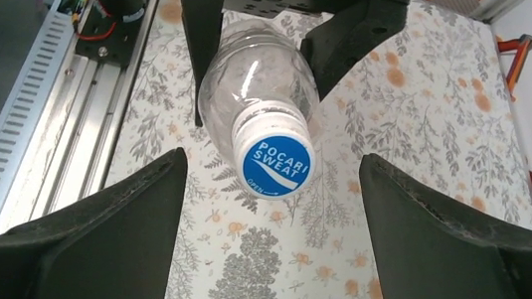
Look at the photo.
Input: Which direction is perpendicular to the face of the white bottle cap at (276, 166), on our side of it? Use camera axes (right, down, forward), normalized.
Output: [0.12, 0.43, -0.89]
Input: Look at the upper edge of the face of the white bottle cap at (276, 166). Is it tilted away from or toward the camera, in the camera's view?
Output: Toward.
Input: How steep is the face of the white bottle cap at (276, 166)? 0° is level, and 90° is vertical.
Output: 47°.
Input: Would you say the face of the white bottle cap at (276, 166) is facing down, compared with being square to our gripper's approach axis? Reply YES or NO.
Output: NO
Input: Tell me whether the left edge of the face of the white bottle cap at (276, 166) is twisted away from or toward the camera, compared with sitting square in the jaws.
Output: Toward.
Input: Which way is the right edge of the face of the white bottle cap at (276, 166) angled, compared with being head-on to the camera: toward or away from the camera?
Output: Away.
